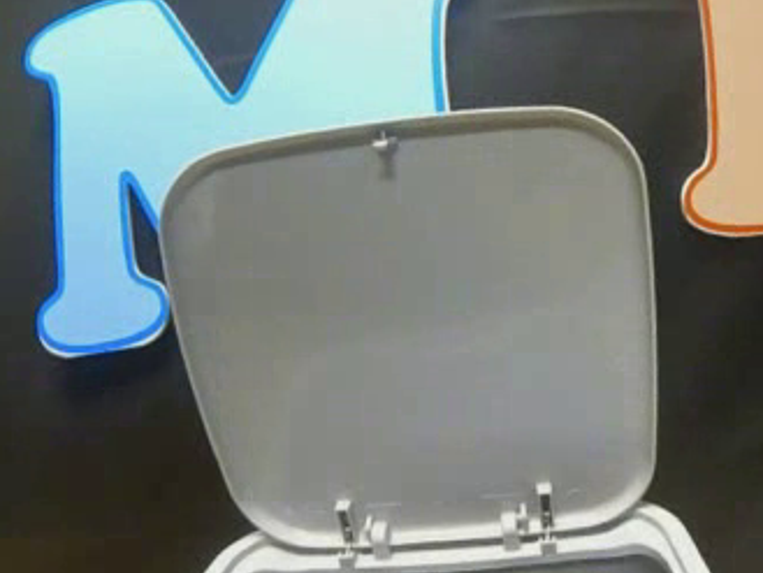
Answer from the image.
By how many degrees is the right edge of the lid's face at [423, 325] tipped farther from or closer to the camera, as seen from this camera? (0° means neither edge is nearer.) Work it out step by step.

Normal (right, down, forward): (-0.15, 0.23, -0.96)
Result: Closer by 6 deg

